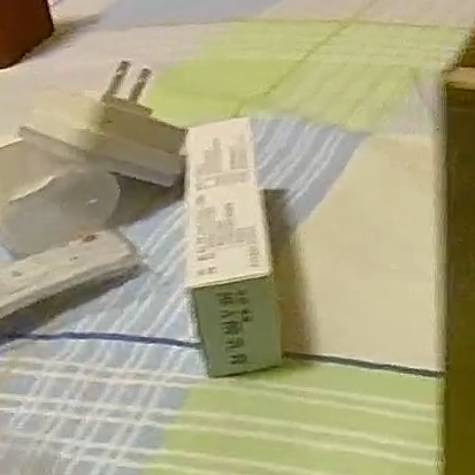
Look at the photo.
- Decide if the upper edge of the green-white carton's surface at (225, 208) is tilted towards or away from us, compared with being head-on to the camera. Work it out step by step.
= Normal (right, down, forward): [-0.16, -0.84, -0.52]
Result: Away from us
